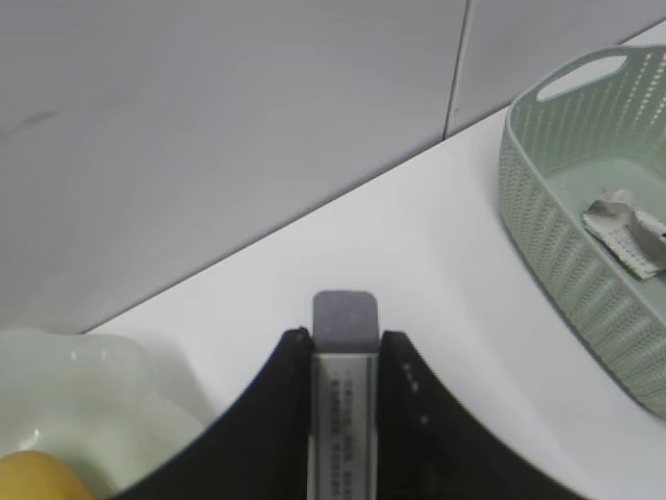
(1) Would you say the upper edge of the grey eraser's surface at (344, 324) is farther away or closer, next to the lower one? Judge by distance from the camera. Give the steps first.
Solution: Normal (right, down, forward): (-0.09, -0.45, -0.89)
Result: Farther away
